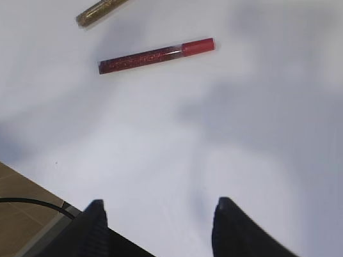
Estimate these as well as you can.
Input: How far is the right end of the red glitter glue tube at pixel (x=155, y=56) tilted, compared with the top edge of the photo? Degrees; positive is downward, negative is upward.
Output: -12
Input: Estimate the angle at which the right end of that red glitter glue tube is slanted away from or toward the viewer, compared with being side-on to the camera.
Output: 12° toward the viewer
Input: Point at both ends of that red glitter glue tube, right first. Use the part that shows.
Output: (x=214, y=43) and (x=98, y=68)
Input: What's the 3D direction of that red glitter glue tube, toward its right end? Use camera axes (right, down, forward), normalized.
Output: (0.97, -0.15, -0.19)
